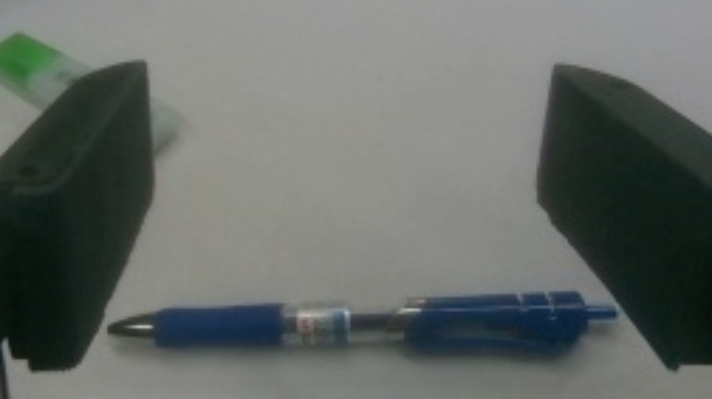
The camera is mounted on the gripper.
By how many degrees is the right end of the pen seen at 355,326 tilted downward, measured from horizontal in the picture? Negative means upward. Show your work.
Ends: right 617,321; left 109,328
Result: -1
